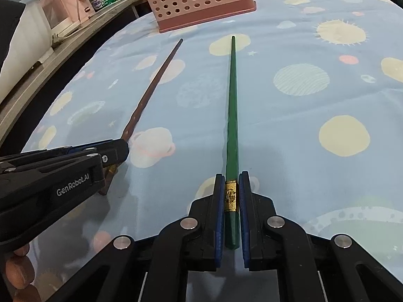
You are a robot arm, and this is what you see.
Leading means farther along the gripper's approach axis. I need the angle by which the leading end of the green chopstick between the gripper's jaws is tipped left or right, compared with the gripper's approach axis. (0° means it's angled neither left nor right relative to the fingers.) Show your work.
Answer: Ends: upper (233, 36); lower (232, 249)
Axis, lower to upper (right, down, forward): [0.10, -0.79, 0.60]
Fingers: [0.14, -0.36, 0.92]
Result: 0°
